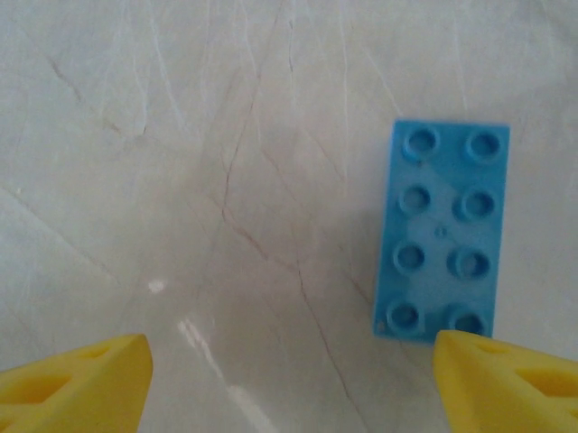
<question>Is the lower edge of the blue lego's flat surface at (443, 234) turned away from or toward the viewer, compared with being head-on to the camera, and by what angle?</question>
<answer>3 degrees toward the viewer</answer>
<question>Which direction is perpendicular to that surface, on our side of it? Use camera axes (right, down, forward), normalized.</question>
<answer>x=-0.19, y=-0.10, z=-0.98</answer>
